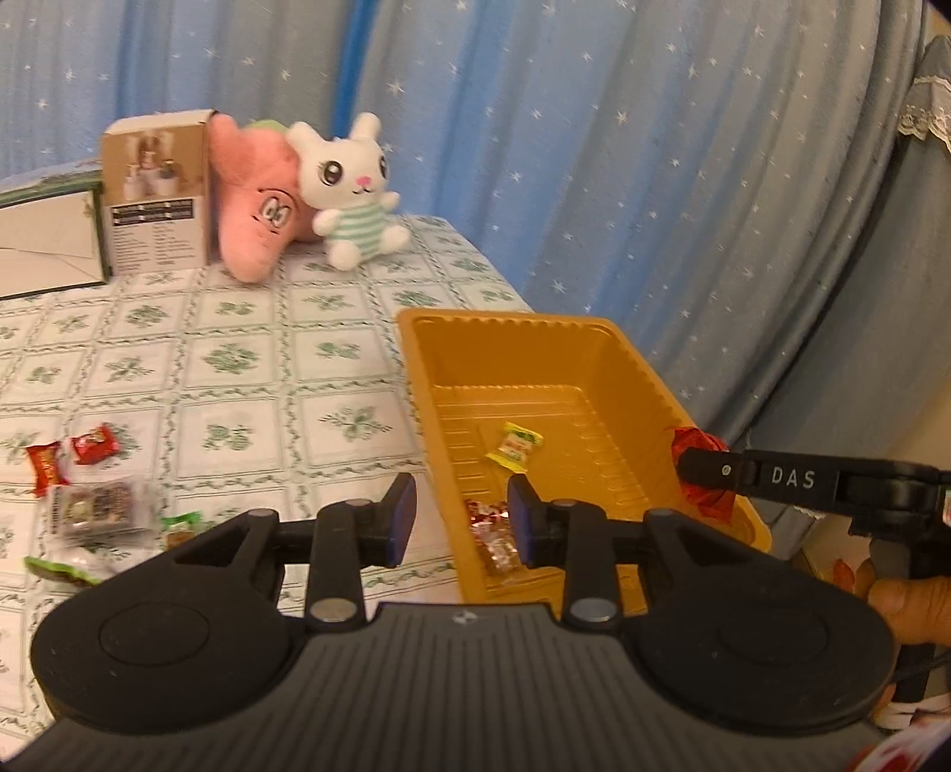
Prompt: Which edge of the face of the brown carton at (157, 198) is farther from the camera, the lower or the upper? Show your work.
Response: Normal (right, down, forward): x=0.40, y=0.63, z=-0.67
Result: lower

